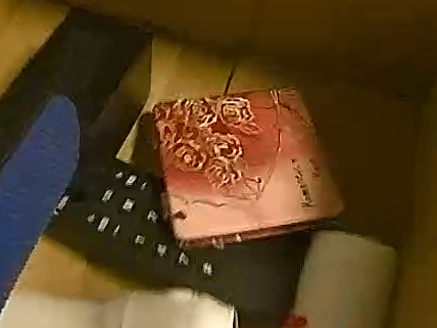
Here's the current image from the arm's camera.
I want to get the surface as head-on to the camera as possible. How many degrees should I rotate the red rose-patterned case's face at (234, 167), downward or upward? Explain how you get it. Normal (right, down, forward): (0.06, -0.49, -0.87)
Result: Turn it 29° down.
